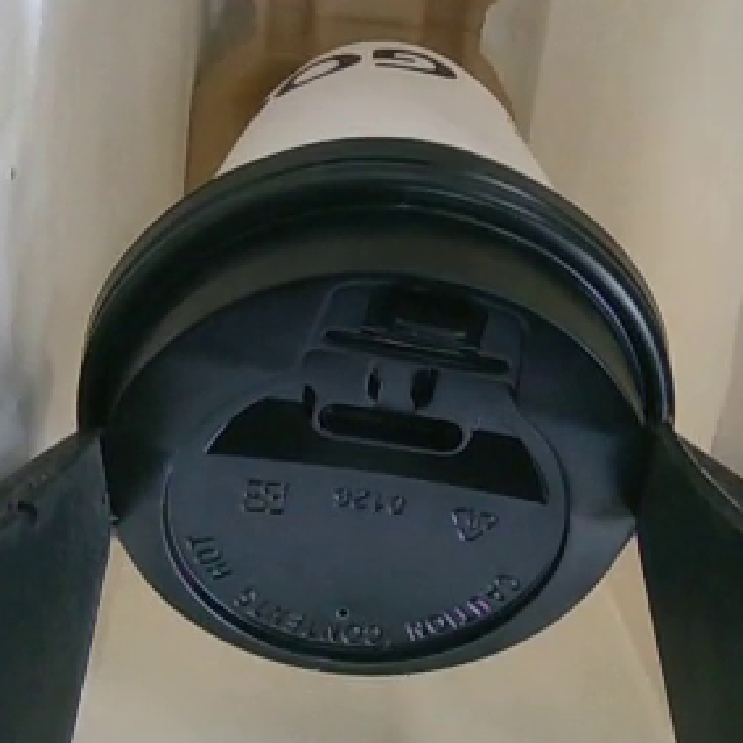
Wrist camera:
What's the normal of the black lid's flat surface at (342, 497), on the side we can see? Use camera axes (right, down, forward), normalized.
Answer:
x=0.03, y=0.45, z=-0.89
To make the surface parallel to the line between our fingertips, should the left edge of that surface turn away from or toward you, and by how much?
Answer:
turn it away from me by 3 degrees
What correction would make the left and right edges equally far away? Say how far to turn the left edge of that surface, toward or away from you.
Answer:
turn it away from me by 1 degree
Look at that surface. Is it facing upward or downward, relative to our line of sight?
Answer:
down
